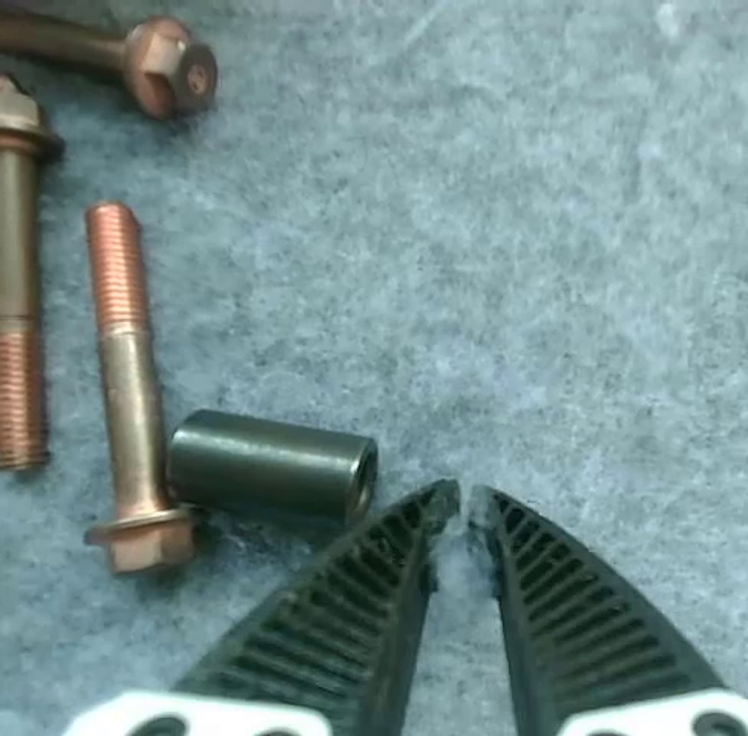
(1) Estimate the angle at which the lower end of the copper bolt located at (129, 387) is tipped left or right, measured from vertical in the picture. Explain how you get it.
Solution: Ends: lower (150, 569); upper (108, 202)
Result: 7 degrees right
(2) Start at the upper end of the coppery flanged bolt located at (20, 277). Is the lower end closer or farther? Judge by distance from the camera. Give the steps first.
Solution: Ends: lower (20, 469); upper (24, 78)
Axis, upper to lower (right, down, forward): (0.03, 1.00, -0.07)
Result: closer
